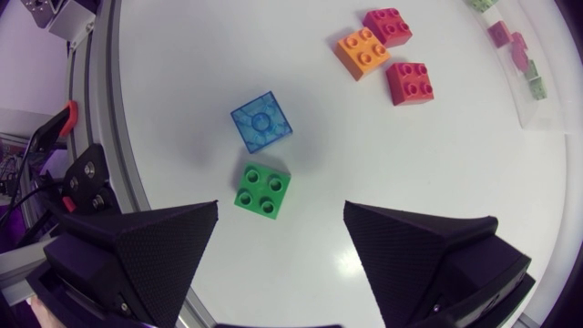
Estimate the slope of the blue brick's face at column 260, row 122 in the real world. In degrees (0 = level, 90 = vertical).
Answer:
5°
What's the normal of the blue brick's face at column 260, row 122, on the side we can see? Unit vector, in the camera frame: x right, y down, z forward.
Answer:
(0.06, 0.09, -0.99)
